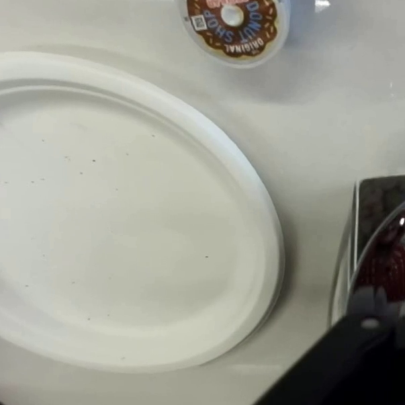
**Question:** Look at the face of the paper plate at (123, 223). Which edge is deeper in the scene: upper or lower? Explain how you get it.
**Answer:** Normal (right, down, forward): x=-0.31, y=0.43, z=-0.85
Result: The lower edge

